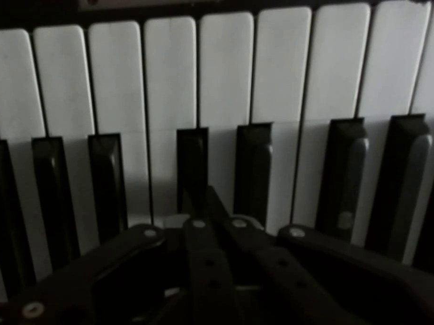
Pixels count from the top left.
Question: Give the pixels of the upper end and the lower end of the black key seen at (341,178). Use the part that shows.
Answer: (349,118) and (333,238)

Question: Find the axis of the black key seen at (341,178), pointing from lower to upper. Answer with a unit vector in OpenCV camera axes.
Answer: (0.01, -0.95, -0.30)

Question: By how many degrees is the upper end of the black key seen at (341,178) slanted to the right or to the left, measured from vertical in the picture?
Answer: 8 degrees right

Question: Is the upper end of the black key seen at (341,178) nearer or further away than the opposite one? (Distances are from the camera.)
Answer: nearer

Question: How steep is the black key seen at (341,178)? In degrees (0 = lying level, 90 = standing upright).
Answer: 2 degrees

